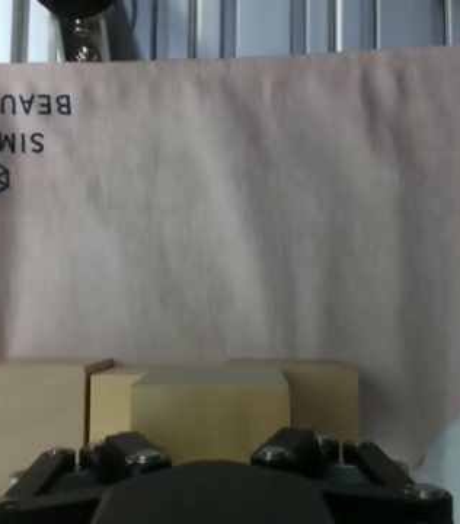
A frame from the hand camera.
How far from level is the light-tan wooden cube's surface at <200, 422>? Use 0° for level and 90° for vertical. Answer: 28°.
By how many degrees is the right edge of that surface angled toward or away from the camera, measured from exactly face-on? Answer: 31° toward.
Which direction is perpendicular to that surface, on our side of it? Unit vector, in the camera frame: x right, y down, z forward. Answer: [-0.48, -0.19, -0.86]
